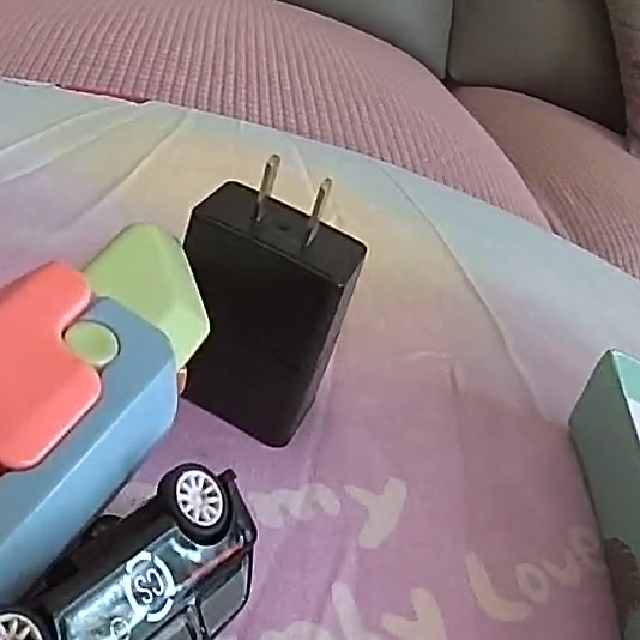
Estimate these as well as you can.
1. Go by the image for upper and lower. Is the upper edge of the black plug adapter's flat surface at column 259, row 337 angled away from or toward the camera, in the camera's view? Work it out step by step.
Normal (right, down, forward): [-0.27, 0.38, -0.88]
Result: toward the camera
